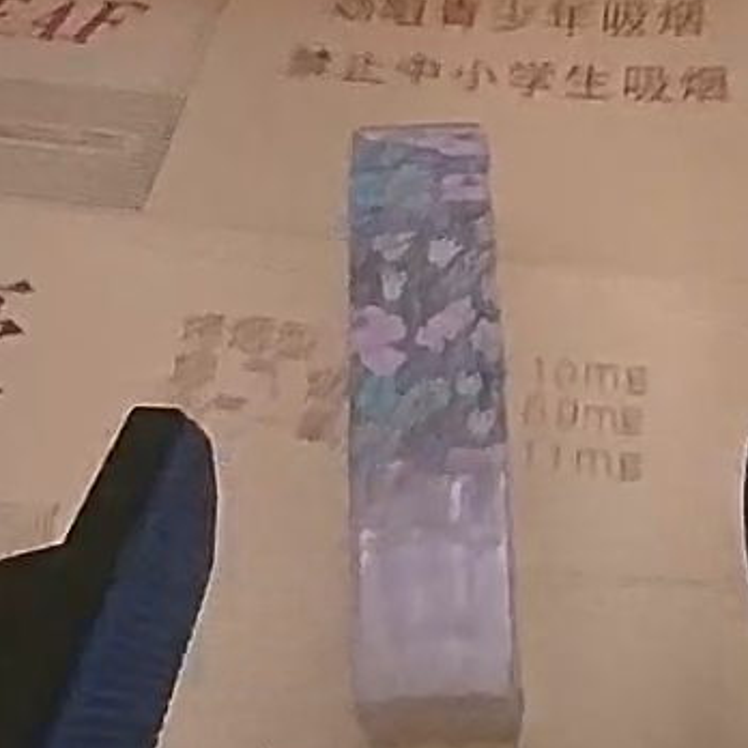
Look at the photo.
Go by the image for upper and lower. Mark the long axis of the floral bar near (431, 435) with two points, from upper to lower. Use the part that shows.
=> (425, 125) and (438, 744)
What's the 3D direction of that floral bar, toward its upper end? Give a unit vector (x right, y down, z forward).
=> x=0.01, y=-0.90, z=0.43
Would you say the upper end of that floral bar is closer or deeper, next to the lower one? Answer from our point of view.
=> deeper
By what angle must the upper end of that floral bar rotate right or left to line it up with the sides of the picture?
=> turn it right by 1 degree
